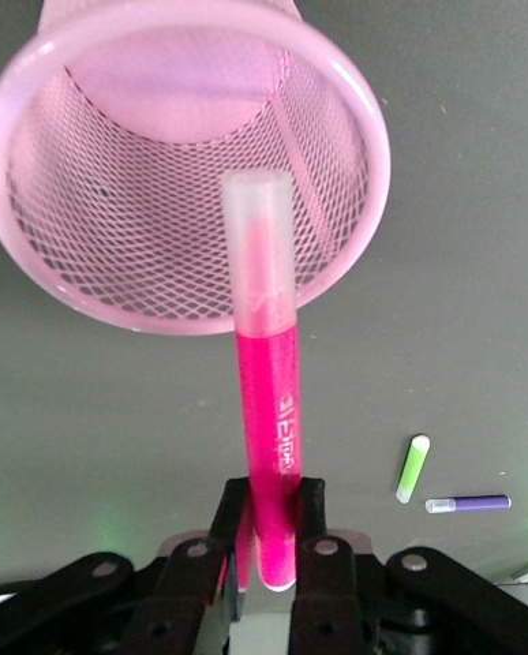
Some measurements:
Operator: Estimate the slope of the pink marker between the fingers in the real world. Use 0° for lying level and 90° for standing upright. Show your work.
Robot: Ends: lower (279, 590); upper (258, 170)
Axis, upper to lower (right, down, forward): x=0.05, y=0.89, z=0.45
Up: x=0.17, y=0.75, z=-0.64
Result: 23 degrees
